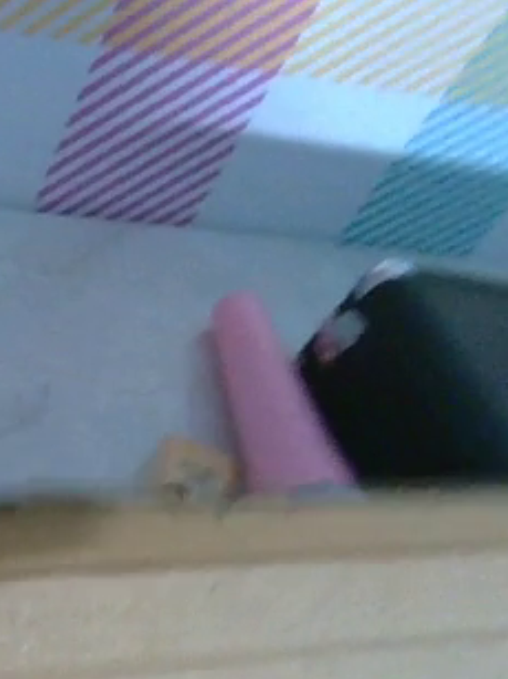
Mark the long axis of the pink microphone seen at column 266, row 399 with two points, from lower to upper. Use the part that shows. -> column 309, row 502 and column 224, row 297
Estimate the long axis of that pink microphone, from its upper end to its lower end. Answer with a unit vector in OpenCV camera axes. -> (0.23, 0.52, -0.82)
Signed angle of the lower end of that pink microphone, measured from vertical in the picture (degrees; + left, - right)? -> -22
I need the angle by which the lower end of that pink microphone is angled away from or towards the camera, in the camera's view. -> 53° towards the camera
